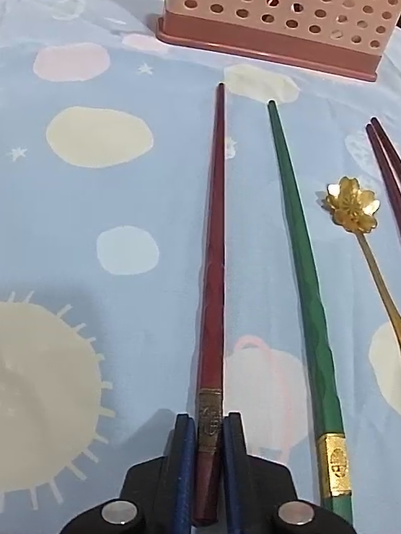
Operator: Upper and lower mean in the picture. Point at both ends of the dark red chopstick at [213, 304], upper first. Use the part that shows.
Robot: [220, 83] and [204, 525]
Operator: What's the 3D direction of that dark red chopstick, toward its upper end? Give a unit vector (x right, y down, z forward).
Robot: (0.05, -0.75, 0.65)
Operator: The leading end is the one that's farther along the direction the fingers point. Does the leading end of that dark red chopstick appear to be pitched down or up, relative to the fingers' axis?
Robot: Up
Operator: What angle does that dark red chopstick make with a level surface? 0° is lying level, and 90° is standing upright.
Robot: 0 degrees
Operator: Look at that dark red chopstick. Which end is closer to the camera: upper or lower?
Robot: The lower end
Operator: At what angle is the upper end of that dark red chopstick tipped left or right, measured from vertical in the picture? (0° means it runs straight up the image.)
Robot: 2 degrees right
